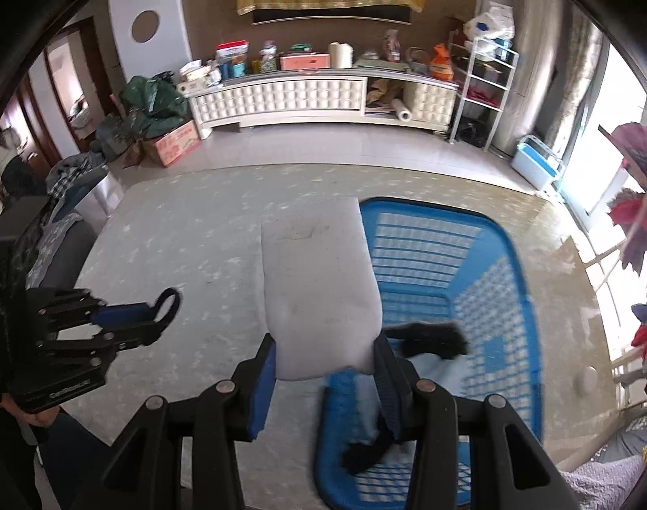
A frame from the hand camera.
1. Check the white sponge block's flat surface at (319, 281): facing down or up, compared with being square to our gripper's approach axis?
up
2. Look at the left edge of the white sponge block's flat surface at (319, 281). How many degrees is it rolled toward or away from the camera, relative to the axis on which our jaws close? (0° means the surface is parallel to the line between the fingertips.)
6 deg away
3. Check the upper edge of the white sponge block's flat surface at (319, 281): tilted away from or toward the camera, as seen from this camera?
away
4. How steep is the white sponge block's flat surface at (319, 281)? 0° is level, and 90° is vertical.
13 deg
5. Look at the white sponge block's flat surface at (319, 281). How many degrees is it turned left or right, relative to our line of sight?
8 deg left
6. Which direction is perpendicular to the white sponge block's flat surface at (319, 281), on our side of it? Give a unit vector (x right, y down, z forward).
[-0.11, -0.40, -0.91]
